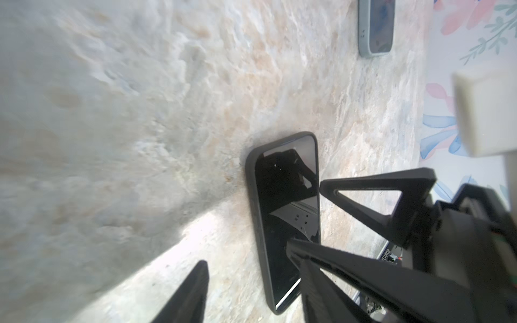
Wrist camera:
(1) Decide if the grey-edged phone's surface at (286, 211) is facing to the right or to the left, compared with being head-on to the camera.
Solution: Right.
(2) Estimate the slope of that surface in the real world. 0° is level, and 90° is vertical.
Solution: 0 degrees.
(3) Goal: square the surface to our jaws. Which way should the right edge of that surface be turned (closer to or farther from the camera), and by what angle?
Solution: Turn it closer to the camera by 36 degrees.
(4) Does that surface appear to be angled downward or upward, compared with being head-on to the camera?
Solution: Down.
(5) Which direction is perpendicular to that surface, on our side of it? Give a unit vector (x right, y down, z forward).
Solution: (0.62, 0.14, -0.77)
